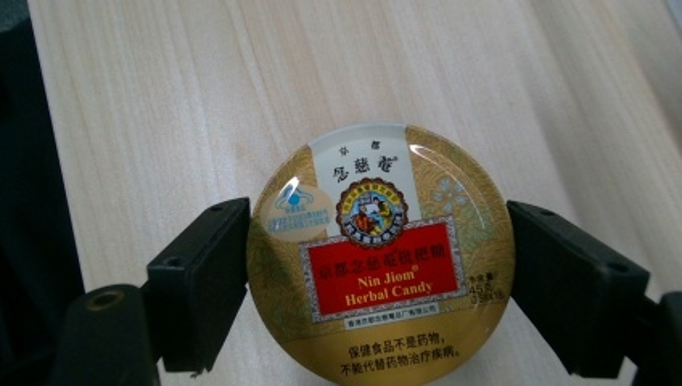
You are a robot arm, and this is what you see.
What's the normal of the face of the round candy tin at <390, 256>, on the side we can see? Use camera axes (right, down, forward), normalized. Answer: [-0.02, -0.04, -1.00]
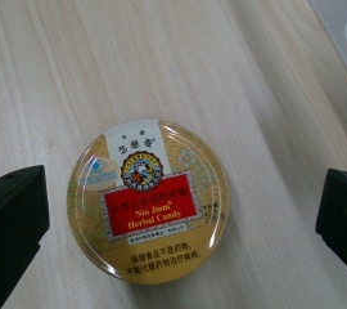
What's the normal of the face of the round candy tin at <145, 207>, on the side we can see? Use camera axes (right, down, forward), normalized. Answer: [0.07, -0.23, -0.97]
